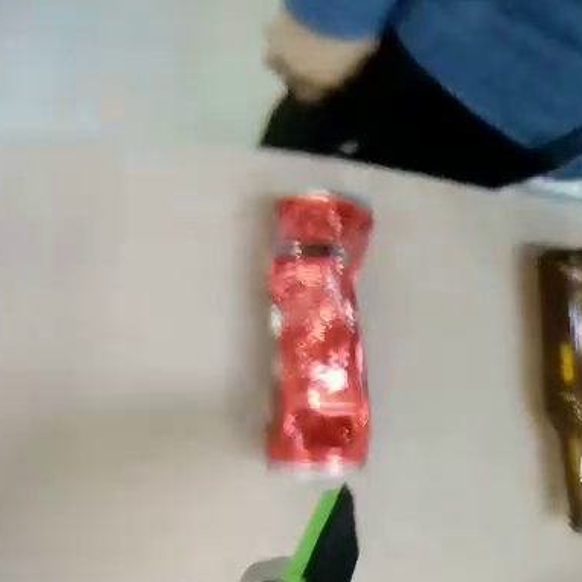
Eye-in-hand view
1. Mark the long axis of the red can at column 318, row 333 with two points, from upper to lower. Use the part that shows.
column 318, row 192 and column 324, row 473
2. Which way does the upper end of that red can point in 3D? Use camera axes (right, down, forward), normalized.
[-0.01, -0.99, 0.17]
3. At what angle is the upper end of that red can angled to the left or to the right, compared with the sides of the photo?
To the left by 1°
